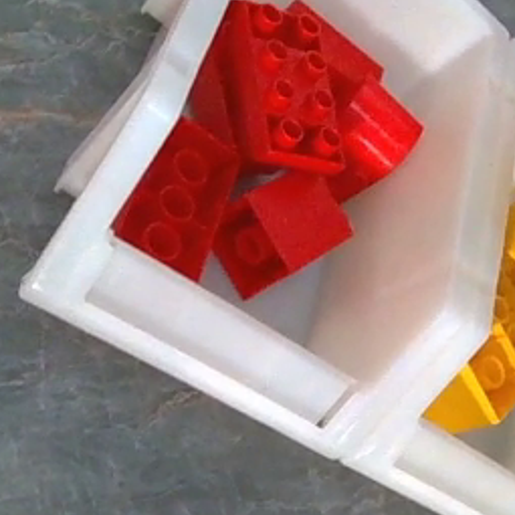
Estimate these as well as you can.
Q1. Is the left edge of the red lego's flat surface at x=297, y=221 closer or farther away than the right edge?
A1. Closer.

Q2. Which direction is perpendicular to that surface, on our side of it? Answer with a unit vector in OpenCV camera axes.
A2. (0.57, -0.32, -0.76)

